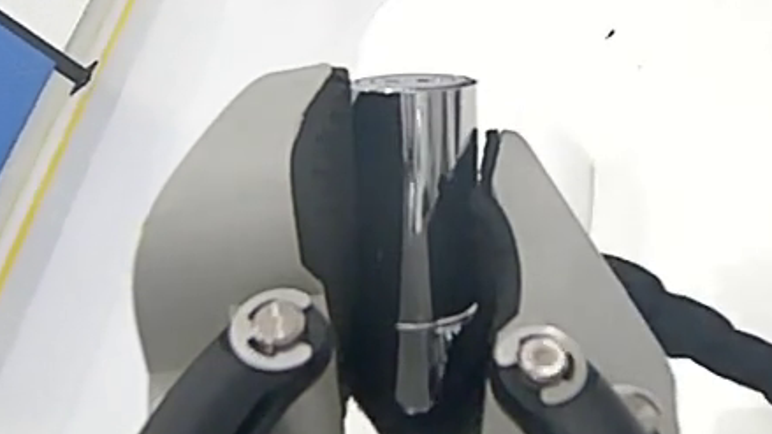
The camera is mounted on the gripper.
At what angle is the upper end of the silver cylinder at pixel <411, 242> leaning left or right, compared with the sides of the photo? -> right by 3°
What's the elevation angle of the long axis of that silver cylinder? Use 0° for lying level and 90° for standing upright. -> 30°
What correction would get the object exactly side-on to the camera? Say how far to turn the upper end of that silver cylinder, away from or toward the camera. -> turn it away from the camera by 5°
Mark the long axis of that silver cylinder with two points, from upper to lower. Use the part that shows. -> <420, 75> and <402, 417>
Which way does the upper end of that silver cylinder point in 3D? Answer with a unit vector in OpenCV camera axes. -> (0.05, -1.00, -0.06)
